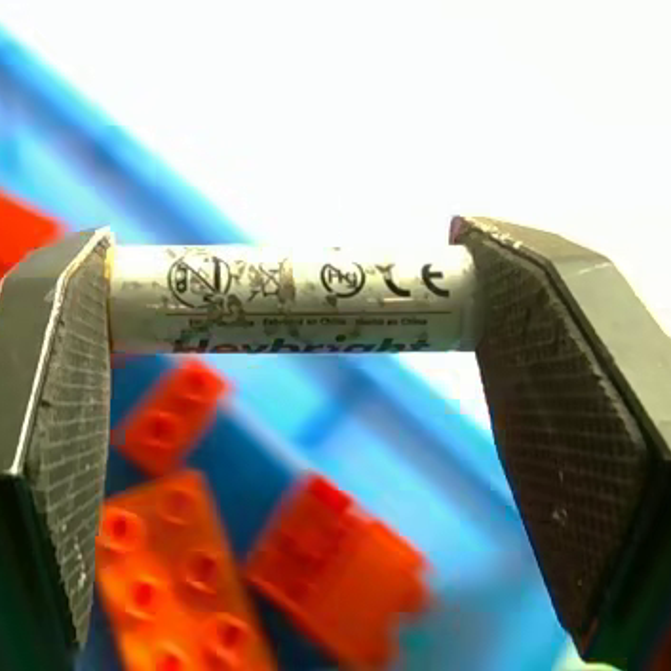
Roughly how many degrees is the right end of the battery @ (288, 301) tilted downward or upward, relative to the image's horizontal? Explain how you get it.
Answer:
Ends: right (474, 302); left (110, 300)
Result: 0 deg.
